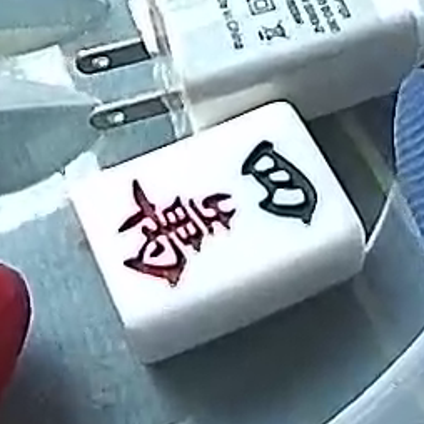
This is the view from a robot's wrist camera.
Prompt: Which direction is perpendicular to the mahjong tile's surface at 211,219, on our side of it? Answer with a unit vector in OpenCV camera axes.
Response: [-0.09, -0.45, -0.89]

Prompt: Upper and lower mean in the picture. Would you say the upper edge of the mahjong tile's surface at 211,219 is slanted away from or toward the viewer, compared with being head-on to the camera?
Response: away

